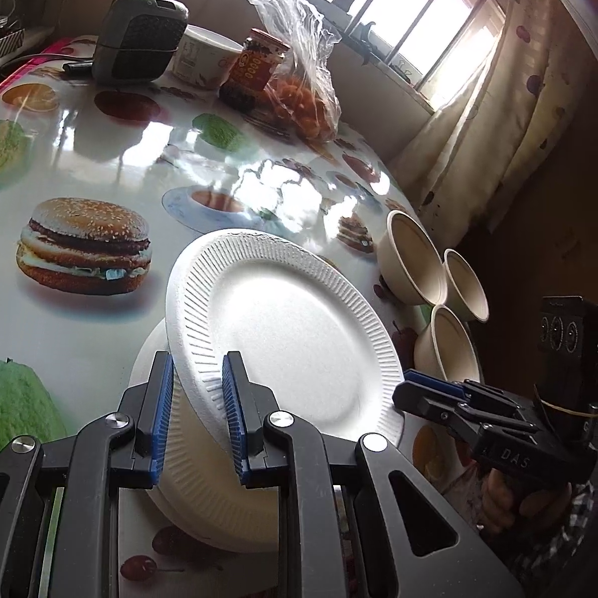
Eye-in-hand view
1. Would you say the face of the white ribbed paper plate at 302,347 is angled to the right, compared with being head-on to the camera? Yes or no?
Yes.
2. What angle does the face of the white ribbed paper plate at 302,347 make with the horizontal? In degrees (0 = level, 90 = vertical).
3°.
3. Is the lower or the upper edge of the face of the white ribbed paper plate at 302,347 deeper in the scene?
Upper.
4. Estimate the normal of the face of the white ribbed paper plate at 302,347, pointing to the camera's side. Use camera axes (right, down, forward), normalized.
[0.61, -0.51, -0.61]
